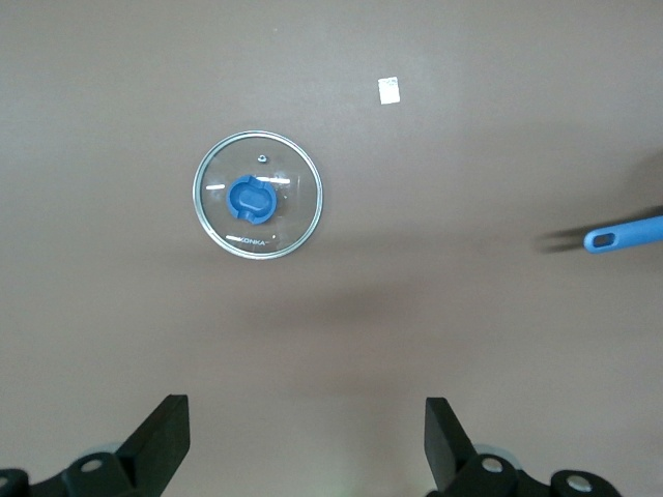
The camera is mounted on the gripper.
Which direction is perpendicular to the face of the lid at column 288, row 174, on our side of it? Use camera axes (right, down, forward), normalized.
x=0.00, y=0.23, z=-0.97
